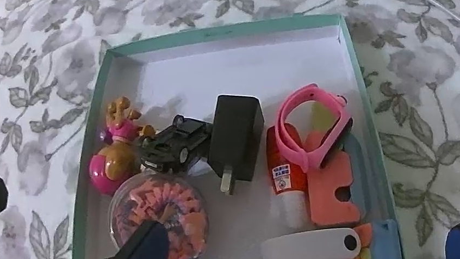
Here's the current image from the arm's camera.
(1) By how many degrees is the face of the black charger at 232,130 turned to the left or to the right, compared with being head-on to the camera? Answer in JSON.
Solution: {"direction": "left", "degrees": 12}
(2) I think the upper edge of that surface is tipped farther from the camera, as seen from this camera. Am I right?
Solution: Yes.
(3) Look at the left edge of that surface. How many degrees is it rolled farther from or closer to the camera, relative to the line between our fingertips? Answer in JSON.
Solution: {"direction": "none", "degrees": 0}
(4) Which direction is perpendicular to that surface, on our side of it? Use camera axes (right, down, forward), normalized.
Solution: x=-0.20, y=-0.37, z=-0.91
